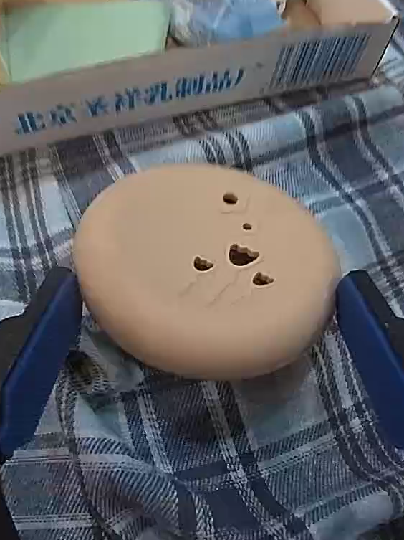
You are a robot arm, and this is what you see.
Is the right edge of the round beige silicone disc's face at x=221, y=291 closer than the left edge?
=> no
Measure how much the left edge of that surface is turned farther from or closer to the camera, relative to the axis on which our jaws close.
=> closer to the camera by 7 deg
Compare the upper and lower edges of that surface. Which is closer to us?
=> the lower edge
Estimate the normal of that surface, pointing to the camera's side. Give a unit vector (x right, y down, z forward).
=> [0.14, -0.56, -0.81]
